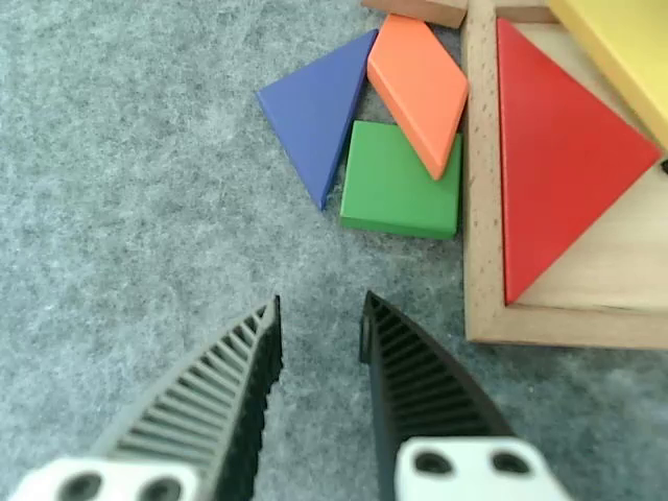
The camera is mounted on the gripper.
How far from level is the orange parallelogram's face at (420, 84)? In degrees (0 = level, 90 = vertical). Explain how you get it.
Normal (right, down, forward): [-0.06, -0.33, -0.94]
Up: [-0.03, -0.20, -0.98]
Result: 8 degrees
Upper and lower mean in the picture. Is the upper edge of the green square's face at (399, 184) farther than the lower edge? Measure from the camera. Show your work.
Normal (right, down, forward): [0.02, -0.27, -0.96]
Result: Yes
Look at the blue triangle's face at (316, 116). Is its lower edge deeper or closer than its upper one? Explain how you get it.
Normal (right, down, forward): [-0.02, -0.20, -0.98]
Result: Closer
